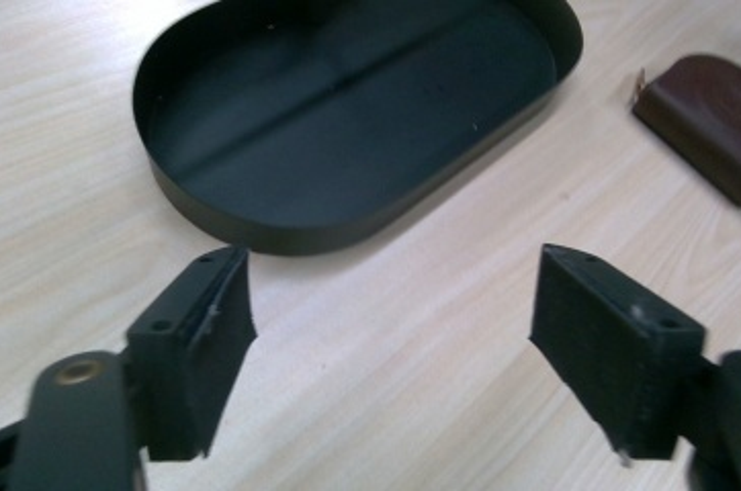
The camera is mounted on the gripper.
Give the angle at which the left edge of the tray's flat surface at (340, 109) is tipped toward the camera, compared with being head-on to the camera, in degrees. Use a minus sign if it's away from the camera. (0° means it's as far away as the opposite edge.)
12
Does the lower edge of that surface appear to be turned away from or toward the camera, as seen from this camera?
Toward
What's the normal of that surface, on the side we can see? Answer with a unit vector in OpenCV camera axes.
x=0.21, y=-0.43, z=-0.88
